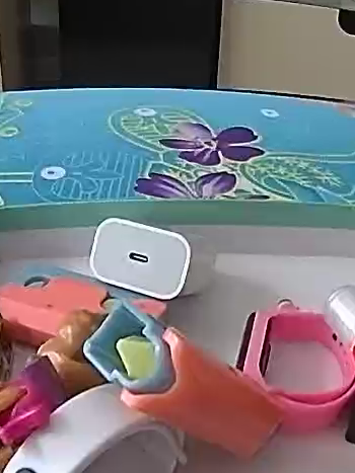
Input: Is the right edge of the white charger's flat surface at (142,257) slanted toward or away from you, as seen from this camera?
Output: Toward me.
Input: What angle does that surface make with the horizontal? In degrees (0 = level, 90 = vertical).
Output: 58 degrees.
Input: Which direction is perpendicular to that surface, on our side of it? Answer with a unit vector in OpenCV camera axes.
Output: [-0.32, -0.03, -0.95]
